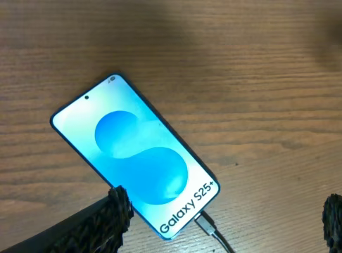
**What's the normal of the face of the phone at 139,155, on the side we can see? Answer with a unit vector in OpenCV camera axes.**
x=0.05, y=-0.07, z=-1.00

